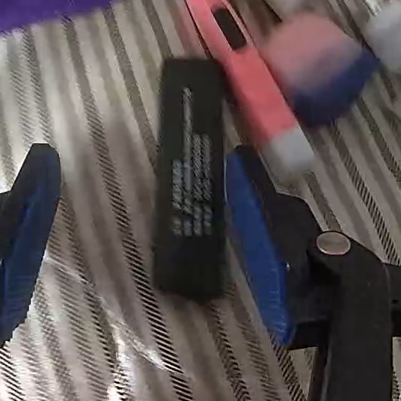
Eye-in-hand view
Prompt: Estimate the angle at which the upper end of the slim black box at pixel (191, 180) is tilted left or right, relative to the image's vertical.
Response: right by 1 degree

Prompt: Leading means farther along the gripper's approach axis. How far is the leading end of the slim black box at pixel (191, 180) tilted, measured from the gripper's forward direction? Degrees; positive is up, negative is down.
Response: 43

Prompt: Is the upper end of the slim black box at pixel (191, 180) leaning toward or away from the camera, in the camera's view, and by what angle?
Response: away by 15 degrees

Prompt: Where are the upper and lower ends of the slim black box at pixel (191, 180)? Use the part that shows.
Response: (193, 59) and (187, 300)

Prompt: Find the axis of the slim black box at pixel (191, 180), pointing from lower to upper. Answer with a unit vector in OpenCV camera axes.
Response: (0.01, -0.98, 0.20)

